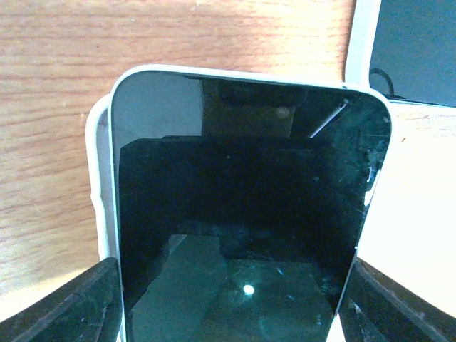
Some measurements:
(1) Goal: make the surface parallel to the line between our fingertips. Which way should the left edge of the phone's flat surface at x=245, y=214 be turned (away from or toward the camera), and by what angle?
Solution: 0 degrees
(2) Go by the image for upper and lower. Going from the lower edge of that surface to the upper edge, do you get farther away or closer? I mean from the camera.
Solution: closer
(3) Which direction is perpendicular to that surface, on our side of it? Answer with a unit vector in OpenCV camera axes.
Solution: x=-0.01, y=0.37, z=-0.93
